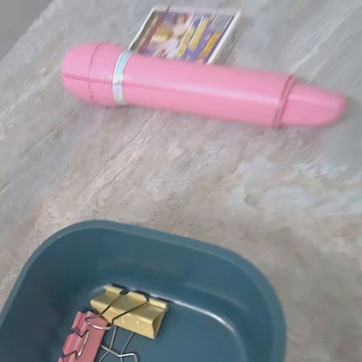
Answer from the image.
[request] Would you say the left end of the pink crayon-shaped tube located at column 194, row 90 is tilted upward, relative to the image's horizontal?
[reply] yes
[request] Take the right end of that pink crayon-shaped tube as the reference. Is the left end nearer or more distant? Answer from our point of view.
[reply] more distant
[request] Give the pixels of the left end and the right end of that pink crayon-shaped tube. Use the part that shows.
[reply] column 62, row 71 and column 342, row 111
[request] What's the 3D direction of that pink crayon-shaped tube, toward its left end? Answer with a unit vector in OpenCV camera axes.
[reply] (-0.92, -0.25, 0.31)
